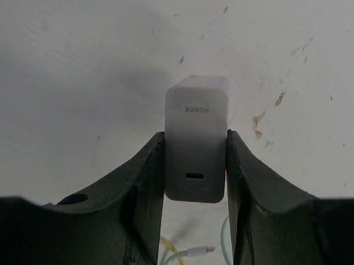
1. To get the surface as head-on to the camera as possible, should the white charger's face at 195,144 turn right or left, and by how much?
Turn it right by 7 degrees
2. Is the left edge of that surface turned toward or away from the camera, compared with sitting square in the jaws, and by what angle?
Away from the camera by 4 degrees
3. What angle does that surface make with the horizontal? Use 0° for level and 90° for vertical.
27 degrees
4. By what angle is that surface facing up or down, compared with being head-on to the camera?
Down by 17 degrees
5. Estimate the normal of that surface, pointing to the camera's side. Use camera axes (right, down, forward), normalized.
[-0.17, 0.25, -0.95]
